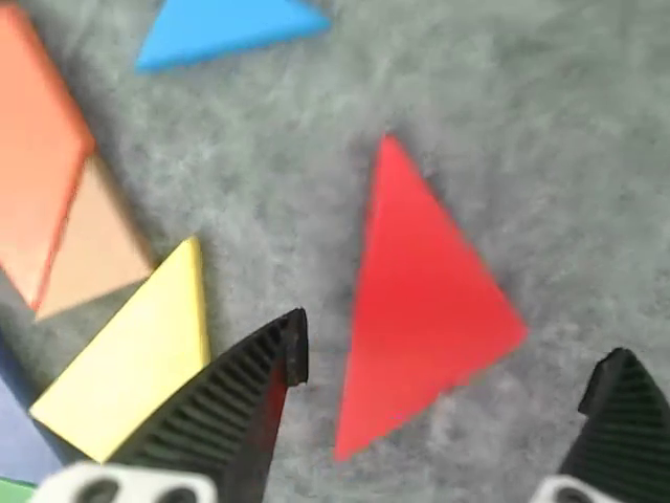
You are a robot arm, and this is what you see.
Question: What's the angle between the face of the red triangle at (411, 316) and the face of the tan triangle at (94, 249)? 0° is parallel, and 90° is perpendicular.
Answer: 2 deg.

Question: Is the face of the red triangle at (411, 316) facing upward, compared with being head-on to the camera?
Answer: No.

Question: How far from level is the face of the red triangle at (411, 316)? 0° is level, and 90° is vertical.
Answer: 2 deg.

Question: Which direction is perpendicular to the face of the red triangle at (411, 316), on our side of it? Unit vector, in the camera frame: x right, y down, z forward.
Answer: (0.07, 0.24, -0.97)

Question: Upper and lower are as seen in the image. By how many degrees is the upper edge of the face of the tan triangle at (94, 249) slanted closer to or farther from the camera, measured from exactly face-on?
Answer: Closer by 13 deg.

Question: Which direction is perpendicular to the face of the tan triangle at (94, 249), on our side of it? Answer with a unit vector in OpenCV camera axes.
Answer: (0.07, 0.21, -0.98)

